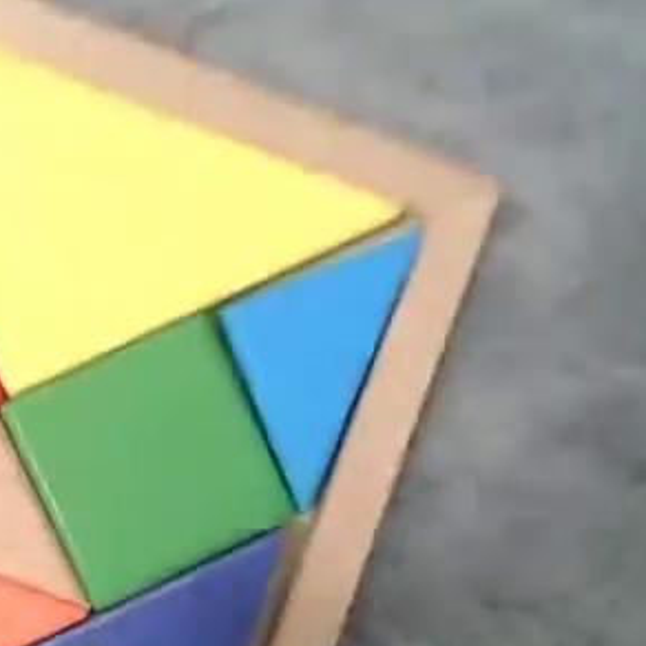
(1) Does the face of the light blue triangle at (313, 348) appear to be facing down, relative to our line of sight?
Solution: No
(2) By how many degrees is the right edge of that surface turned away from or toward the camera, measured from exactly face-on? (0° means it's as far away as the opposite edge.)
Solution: Away by 11 deg
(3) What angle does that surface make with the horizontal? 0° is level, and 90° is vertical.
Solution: 1 deg
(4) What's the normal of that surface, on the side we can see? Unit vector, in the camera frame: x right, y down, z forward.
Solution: x=0.20, y=-0.18, z=-0.96
